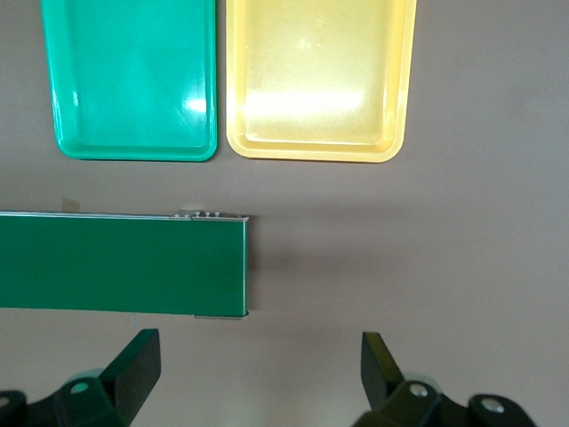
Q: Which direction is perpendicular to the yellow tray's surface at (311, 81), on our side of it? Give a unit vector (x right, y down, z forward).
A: x=-0.04, y=0.20, z=-0.98
